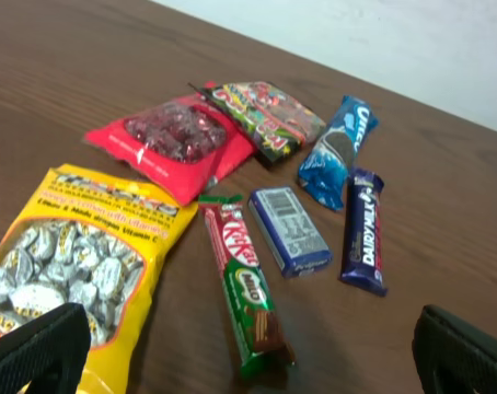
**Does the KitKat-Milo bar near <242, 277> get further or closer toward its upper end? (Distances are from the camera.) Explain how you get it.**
Ends: upper <217, 191>; lower <270, 371>
Axis, lower to upper (right, down, forward): (-0.27, -0.73, 0.63)
Result: further

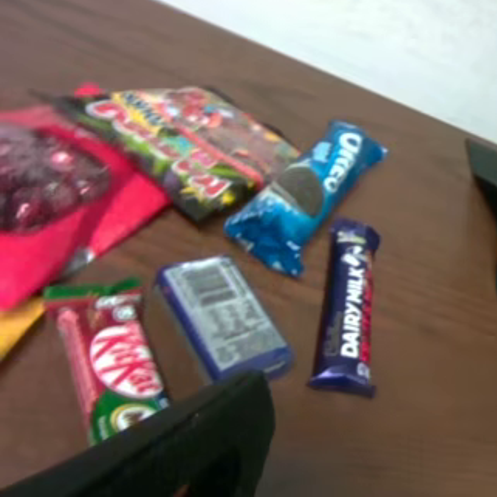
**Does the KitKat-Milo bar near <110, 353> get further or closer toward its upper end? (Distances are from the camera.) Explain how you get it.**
Ends: upper <87, 278>; lower <132, 428>
Axis, lower to upper (right, down, forward): (-0.33, -0.69, 0.64)
Result: further

